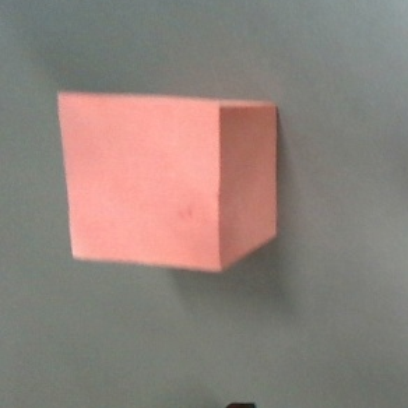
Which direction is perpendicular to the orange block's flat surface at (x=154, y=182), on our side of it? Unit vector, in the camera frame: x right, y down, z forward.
x=-0.44, y=0.16, z=-0.88
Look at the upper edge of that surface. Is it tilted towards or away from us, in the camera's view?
Towards us.
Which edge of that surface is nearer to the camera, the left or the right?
The right edge.
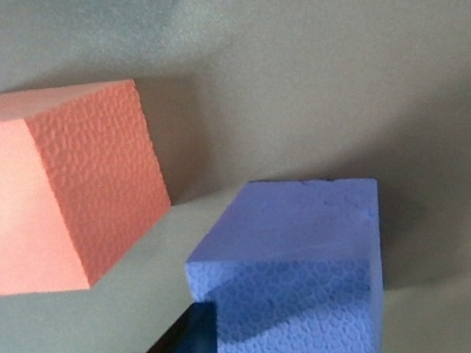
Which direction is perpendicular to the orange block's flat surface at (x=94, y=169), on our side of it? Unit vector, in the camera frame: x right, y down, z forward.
x=0.93, y=-0.08, z=-0.36
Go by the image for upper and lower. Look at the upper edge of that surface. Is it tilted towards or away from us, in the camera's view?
Away from us.
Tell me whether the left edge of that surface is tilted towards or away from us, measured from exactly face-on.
Towards us.
